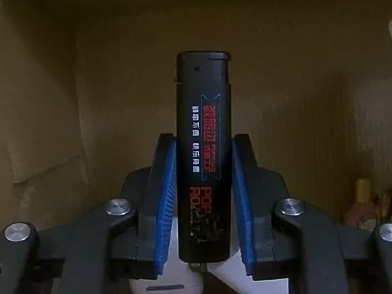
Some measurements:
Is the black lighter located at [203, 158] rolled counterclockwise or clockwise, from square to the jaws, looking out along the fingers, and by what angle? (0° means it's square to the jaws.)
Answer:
0°
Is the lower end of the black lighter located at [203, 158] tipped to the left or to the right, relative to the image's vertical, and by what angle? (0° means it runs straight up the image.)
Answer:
0°
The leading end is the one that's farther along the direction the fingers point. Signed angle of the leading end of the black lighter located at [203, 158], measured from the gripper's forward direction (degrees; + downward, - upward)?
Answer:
-62
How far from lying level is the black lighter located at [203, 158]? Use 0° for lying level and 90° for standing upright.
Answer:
18°
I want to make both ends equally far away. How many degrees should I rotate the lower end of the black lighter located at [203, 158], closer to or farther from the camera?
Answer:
Turn it closer to the camera by 6°
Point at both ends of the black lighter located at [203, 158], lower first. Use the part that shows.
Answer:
[202, 263] and [203, 51]
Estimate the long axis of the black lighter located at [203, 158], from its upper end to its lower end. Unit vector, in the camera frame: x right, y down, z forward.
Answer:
[-0.01, 1.00, 0.06]
